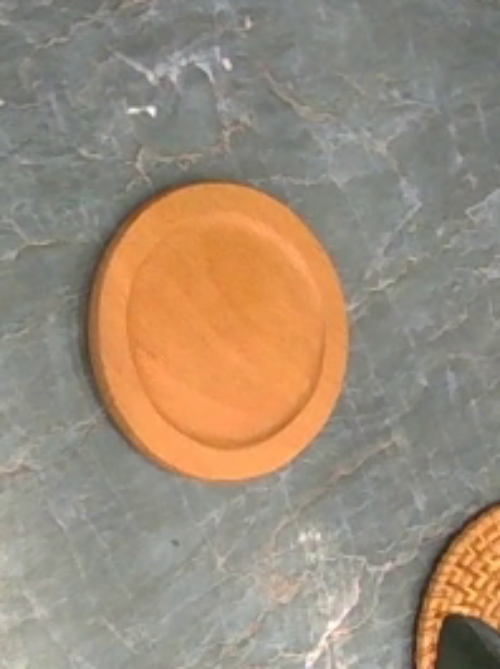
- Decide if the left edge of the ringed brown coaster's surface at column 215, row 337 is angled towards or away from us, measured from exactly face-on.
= towards
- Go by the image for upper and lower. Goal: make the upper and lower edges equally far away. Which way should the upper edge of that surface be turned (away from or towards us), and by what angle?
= turn it towards us by 5 deg
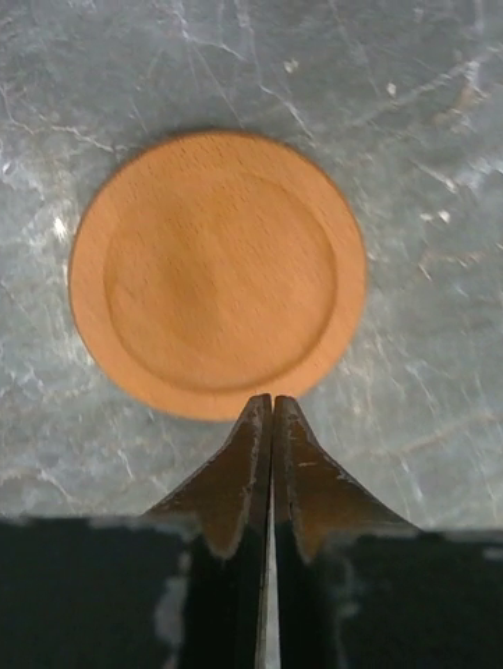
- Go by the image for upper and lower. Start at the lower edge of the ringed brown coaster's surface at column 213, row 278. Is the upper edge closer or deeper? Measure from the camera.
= closer
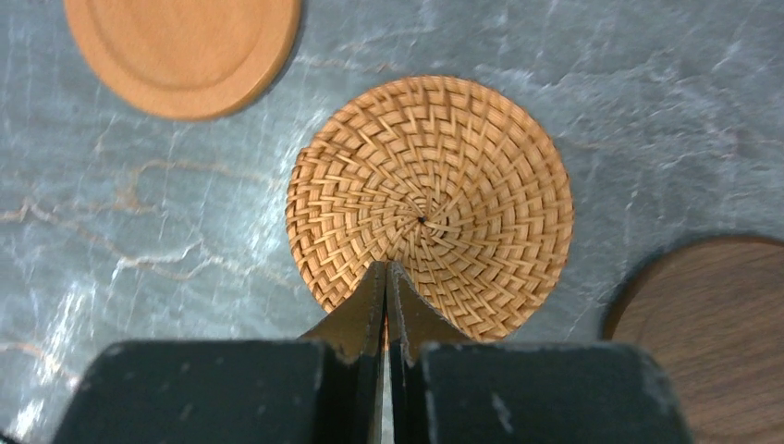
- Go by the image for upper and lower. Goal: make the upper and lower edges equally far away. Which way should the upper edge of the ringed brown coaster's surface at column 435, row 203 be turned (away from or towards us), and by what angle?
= turn it away from us by 6 deg
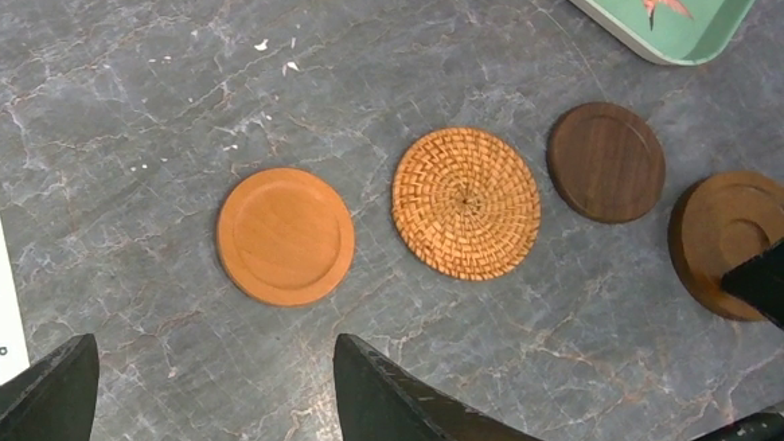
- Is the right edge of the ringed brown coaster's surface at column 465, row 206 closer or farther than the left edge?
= farther
